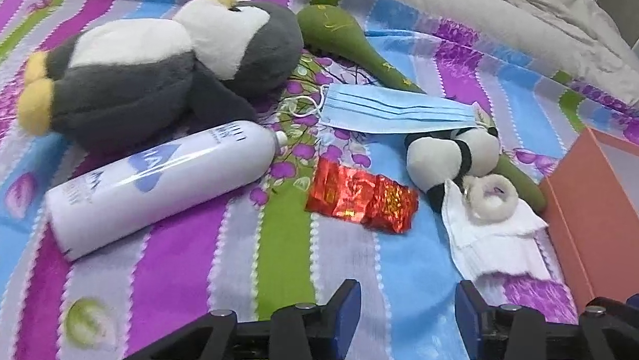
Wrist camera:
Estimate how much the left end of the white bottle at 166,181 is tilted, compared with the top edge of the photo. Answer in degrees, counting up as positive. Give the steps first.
Ends: left 54,234; right 285,135
Result: -23

